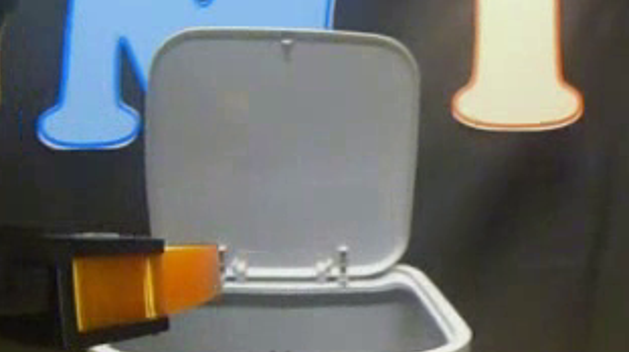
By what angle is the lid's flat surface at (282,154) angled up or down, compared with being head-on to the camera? 9° down
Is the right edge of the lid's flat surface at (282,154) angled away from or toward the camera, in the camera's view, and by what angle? 3° away from the camera
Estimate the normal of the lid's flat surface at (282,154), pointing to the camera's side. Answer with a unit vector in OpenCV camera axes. [0.11, 0.18, -0.98]
